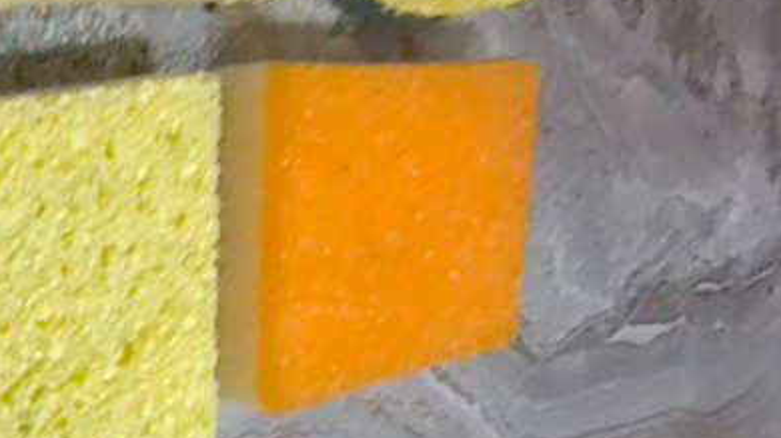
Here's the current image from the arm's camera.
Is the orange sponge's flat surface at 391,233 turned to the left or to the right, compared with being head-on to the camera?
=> to the right
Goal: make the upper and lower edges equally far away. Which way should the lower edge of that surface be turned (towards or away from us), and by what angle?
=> turn it 7 degrees towards us
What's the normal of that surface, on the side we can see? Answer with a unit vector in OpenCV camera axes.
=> (0.86, 0.05, -0.51)
